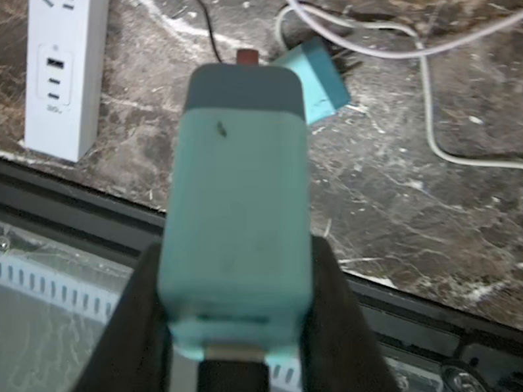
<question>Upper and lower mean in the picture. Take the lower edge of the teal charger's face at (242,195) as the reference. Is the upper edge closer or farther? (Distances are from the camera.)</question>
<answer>farther</answer>
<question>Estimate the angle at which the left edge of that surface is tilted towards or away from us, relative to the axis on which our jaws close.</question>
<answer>away by 1°</answer>
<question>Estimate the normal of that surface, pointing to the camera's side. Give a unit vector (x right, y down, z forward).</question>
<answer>(0.04, -0.40, -0.91)</answer>
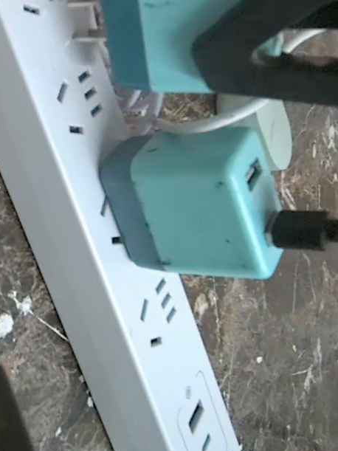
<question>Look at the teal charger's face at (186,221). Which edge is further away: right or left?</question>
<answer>left</answer>
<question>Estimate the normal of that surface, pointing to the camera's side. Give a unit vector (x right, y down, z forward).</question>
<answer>(-0.38, 0.56, -0.73)</answer>
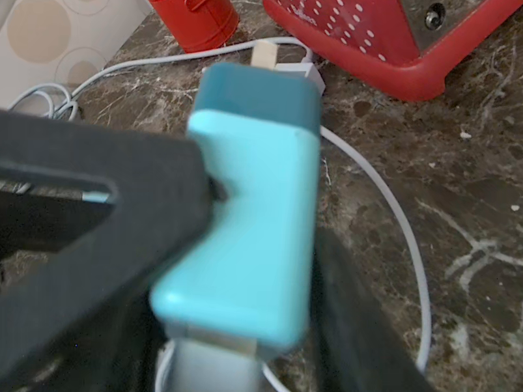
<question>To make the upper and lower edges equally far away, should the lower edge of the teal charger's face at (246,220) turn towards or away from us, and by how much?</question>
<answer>turn it away from us by 11°</answer>
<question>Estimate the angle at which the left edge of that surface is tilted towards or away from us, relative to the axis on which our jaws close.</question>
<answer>towards by 4°</answer>
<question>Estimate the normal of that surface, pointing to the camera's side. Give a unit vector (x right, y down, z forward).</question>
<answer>(0.13, -0.24, -0.96)</answer>
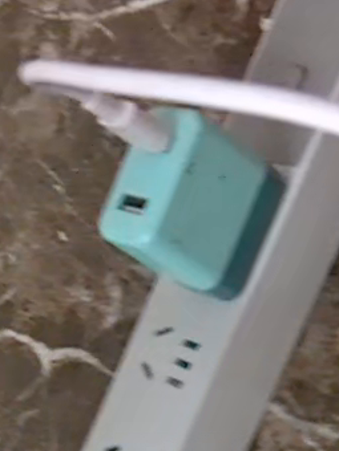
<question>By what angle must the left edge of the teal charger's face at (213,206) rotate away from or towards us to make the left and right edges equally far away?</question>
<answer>turn it away from us by 42°</answer>
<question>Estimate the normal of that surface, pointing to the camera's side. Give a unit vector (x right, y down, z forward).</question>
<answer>(0.62, 0.18, -0.76)</answer>
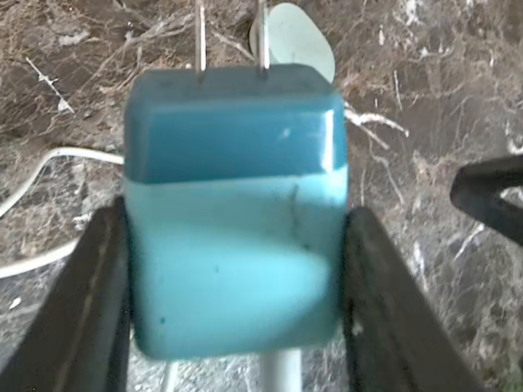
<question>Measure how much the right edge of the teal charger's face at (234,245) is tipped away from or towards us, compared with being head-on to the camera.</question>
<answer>away by 5°</answer>
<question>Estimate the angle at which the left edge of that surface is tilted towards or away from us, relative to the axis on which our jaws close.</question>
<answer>towards by 4°</answer>
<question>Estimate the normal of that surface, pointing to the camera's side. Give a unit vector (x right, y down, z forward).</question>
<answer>(0.13, 0.43, -0.89)</answer>
